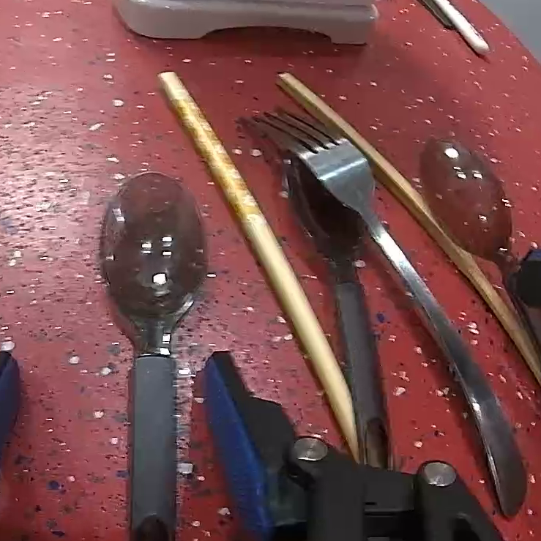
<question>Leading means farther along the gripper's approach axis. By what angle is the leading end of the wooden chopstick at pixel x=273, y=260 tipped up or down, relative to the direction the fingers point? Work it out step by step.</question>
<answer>Ends: upper x=163, y=72; lower x=363, y=456
Axis, lower to upper (right, down, forward): x=-0.44, y=-0.85, z=0.29
Fingers: x=-0.34, y=-0.31, z=0.89
Result: up by 45°</answer>
